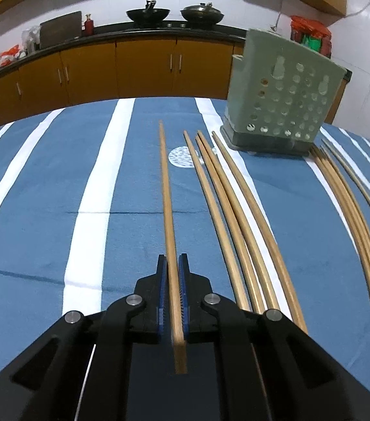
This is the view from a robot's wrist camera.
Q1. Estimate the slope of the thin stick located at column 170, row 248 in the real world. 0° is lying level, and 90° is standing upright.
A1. 2 degrees.

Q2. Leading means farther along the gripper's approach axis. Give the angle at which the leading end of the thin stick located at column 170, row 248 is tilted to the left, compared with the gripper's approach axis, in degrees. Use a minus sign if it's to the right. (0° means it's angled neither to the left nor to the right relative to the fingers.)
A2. 5

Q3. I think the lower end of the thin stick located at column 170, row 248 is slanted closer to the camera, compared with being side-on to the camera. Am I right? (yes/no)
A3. Yes.

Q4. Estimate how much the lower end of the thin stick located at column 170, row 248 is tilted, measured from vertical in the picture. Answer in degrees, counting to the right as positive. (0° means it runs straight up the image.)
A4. 5

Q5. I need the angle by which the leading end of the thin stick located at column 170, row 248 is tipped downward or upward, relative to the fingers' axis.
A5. 35 degrees upward.

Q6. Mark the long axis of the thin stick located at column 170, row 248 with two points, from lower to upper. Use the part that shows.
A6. column 181, row 374 and column 161, row 120

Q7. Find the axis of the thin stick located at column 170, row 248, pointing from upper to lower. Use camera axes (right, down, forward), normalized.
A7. x=0.11, y=0.77, z=-0.63

